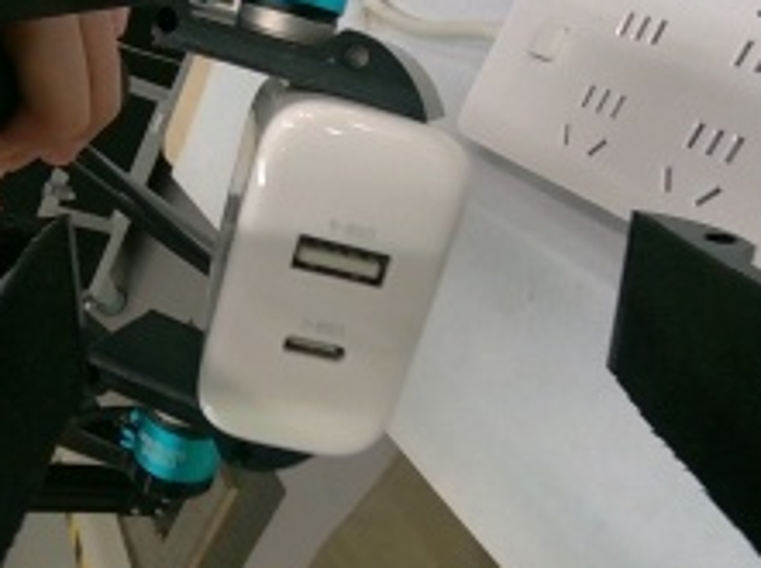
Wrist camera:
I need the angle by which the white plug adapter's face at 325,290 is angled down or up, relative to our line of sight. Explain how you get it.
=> Normal (right, down, forward): x=0.09, y=0.35, z=-0.93
Result: 21° down
